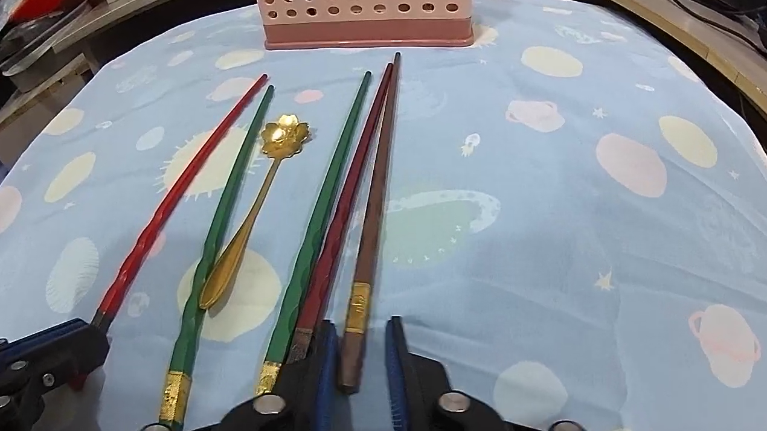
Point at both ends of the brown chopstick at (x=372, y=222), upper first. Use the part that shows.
(x=398, y=52) and (x=345, y=393)

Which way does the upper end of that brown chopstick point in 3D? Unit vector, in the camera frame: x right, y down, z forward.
[0.10, -0.74, 0.66]

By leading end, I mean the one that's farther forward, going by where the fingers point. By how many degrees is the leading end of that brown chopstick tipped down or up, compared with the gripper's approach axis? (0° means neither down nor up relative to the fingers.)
up by 38 deg

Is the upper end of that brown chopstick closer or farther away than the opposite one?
farther away

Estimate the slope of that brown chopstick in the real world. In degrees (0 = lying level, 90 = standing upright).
1 deg

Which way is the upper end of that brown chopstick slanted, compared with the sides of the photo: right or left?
right

